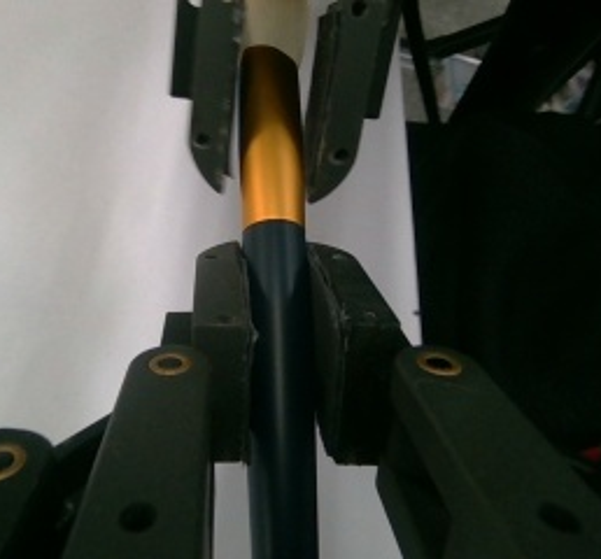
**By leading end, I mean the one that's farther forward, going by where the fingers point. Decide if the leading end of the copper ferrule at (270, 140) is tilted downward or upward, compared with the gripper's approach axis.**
upward

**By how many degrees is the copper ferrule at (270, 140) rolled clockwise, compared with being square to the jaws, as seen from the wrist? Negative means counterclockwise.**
-1

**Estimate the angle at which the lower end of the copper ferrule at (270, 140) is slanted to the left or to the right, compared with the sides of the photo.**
2° to the right

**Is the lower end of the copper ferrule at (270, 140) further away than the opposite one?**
nope

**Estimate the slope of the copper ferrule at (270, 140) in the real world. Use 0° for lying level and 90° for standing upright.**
11°

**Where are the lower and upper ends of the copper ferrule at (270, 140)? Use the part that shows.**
(273, 226) and (267, 46)

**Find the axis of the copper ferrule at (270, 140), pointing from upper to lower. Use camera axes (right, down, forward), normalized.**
(0.05, 0.97, -0.22)

